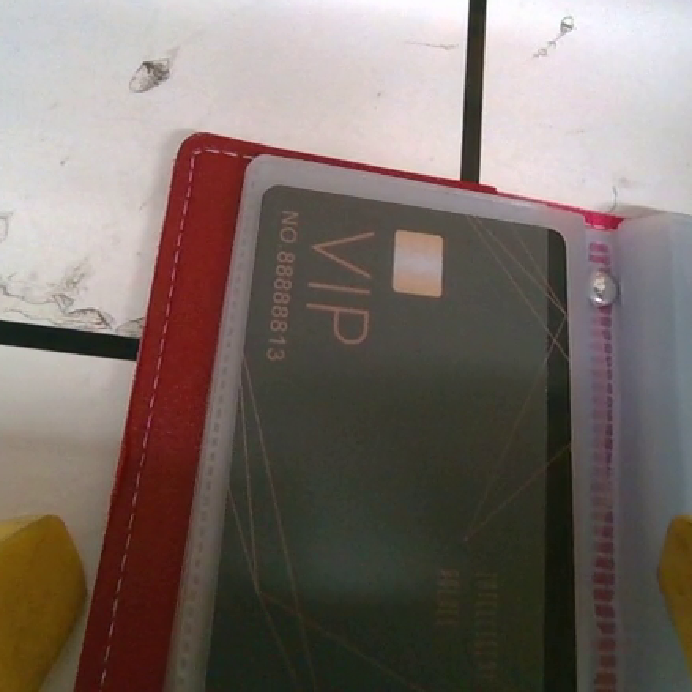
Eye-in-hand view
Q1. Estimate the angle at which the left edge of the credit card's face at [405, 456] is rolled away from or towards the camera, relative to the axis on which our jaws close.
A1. 11° towards

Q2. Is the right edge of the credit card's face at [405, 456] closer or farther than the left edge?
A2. farther

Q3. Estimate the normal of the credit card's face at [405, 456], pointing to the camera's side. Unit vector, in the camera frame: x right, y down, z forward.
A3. (0.18, -0.21, -0.96)

